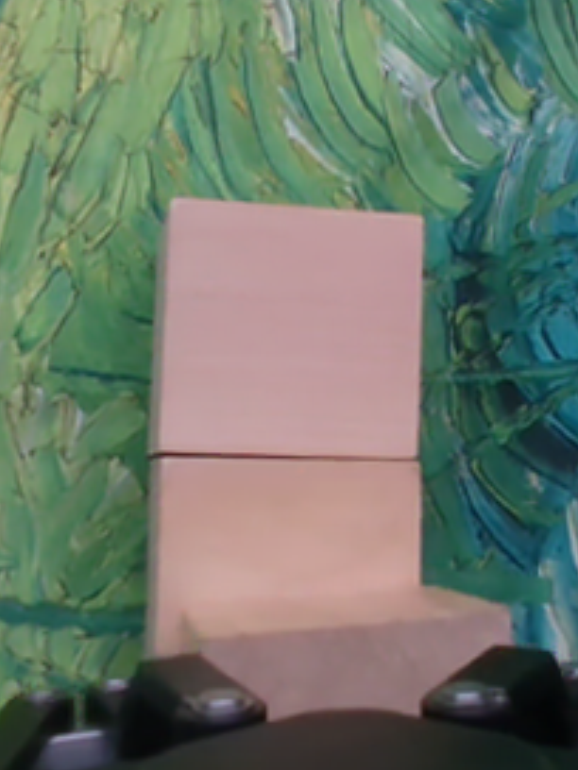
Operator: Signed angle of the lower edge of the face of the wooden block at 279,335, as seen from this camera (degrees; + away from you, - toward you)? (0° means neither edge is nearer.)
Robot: -5
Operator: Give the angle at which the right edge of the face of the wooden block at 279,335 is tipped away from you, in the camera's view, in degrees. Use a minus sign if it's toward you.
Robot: 7
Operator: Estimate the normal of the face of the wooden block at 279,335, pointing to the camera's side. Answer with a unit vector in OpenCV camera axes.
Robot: (0.13, -0.04, -0.99)
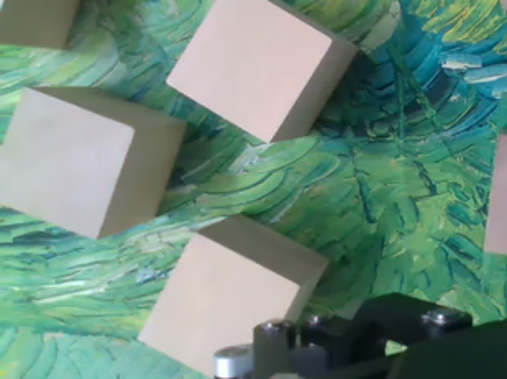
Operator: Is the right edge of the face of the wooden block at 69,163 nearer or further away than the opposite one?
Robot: Nearer.
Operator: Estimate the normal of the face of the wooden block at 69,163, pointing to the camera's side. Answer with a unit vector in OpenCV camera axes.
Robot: (-0.32, 0.13, -0.94)
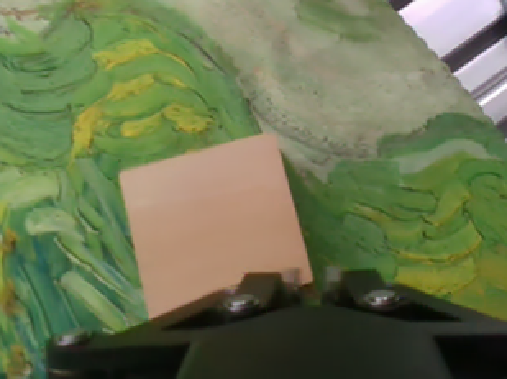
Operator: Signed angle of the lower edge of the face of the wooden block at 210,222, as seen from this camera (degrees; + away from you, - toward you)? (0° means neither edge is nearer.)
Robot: -1
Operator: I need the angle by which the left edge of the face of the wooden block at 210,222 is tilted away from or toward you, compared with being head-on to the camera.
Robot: Away from me by 7°.
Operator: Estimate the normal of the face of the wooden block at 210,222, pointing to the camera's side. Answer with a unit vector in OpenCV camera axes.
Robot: (-0.06, -0.07, -1.00)
